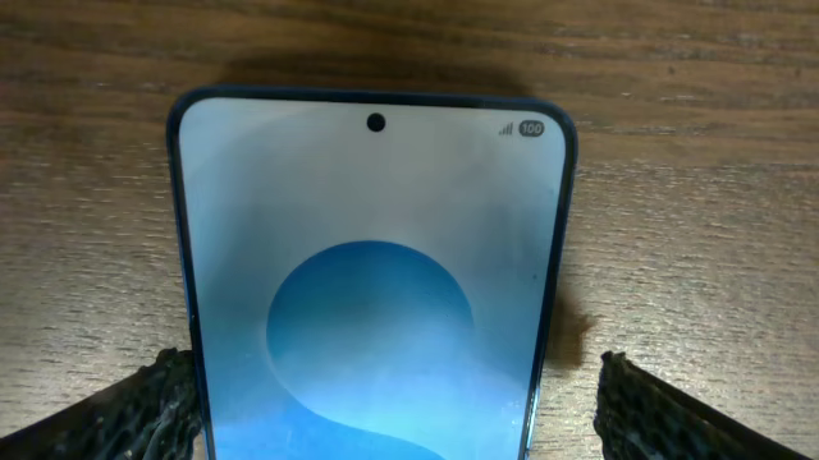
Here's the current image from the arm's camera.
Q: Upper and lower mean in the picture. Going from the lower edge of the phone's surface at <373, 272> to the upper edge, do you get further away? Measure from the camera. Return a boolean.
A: False
